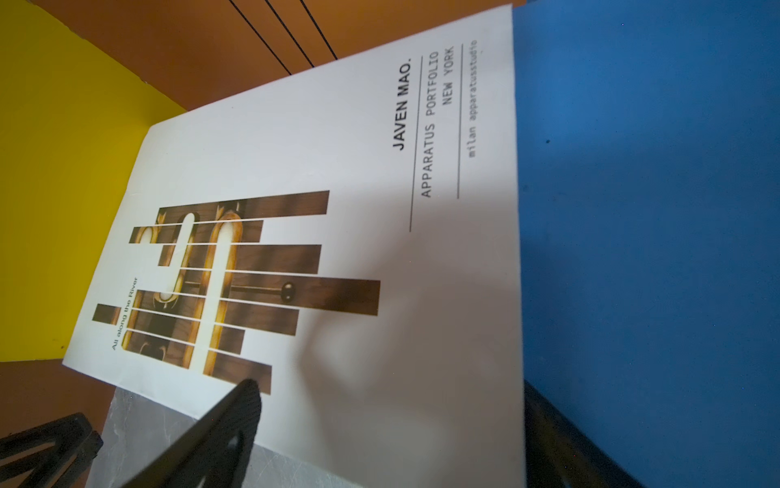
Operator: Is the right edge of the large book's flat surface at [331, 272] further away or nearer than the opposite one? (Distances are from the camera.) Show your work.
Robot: Normal (right, down, forward): [-0.38, -0.24, -0.90]
Result: nearer
